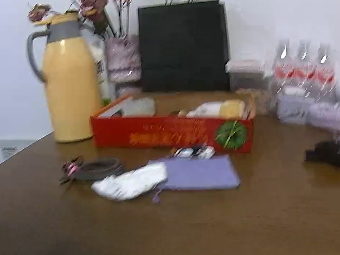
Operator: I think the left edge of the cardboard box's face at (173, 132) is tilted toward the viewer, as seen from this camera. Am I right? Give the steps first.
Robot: Normal (right, down, forward): [-0.25, 0.35, -0.90]
Result: nope
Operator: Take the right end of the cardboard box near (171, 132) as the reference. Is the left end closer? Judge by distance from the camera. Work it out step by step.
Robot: Ends: left (90, 133); right (252, 135)
Axis, right to left (right, down, forward): [-0.96, 0.00, 0.27]
Result: nope
